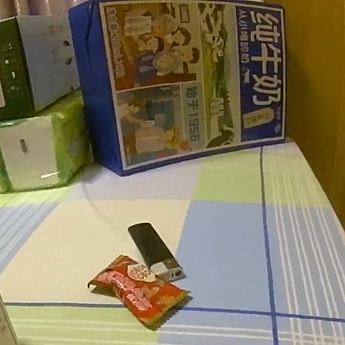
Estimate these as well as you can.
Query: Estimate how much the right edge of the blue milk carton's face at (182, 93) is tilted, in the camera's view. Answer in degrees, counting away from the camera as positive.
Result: 33
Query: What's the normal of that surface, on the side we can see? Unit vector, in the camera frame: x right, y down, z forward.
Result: x=0.52, y=0.26, z=-0.82
